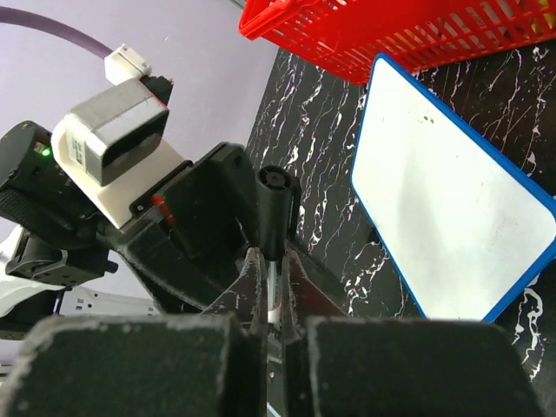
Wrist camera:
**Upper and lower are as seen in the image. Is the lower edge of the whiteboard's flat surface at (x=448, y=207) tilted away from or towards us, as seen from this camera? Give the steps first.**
Normal (right, down, forward): [-0.98, 0.13, -0.17]
Result: away

